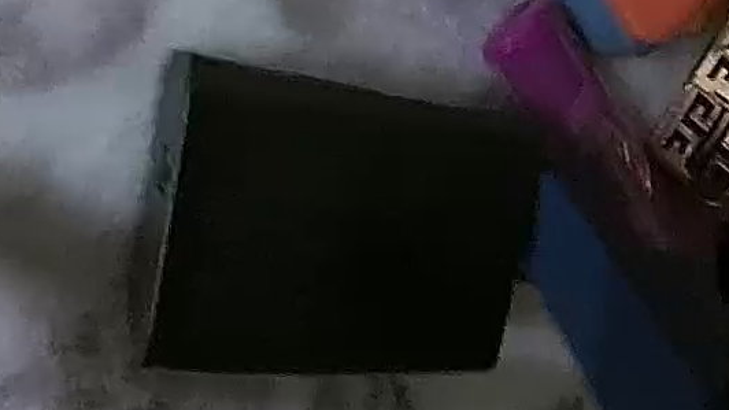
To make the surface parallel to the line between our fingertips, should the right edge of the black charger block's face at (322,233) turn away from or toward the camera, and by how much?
turn it toward the camera by 6 deg

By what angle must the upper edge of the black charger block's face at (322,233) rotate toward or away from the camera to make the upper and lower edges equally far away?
turn it away from the camera by 19 deg

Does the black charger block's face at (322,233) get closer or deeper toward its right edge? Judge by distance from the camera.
deeper

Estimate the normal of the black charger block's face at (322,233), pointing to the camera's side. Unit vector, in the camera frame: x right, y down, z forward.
(0.30, 0.28, -0.91)

